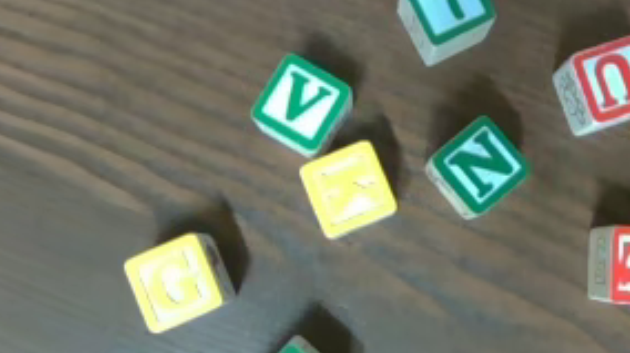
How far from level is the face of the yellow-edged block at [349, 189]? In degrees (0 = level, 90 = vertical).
2 degrees
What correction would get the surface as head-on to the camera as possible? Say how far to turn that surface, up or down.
Turn it 4 degrees down
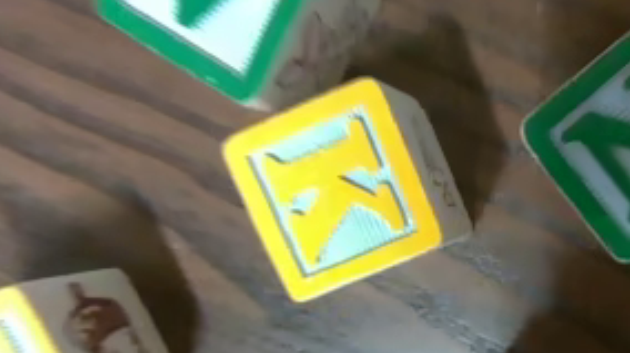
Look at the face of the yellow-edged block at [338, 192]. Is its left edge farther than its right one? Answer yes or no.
Yes
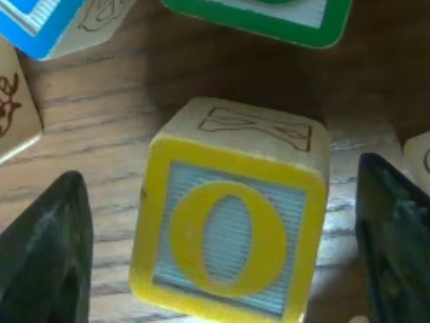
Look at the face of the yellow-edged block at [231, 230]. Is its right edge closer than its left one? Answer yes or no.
Yes
